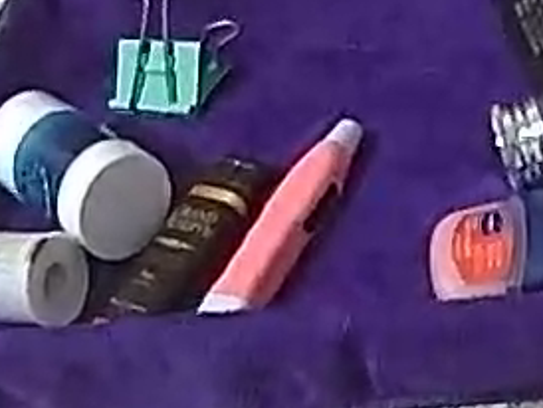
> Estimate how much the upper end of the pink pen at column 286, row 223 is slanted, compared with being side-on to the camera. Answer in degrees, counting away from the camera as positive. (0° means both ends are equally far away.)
29
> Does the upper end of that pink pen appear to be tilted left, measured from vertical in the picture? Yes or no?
no
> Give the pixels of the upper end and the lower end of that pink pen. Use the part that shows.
column 354, row 121 and column 220, row 326
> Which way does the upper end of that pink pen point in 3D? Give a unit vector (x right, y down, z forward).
(0.49, -0.72, 0.49)
